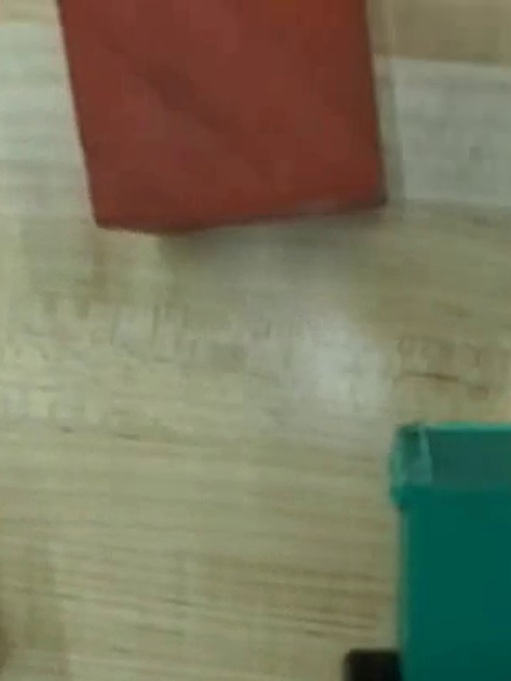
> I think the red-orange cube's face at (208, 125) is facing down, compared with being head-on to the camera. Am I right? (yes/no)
Yes.
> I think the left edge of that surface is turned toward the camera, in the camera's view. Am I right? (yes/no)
No.
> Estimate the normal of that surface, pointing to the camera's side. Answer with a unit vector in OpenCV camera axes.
[-0.13, 0.33, -0.93]
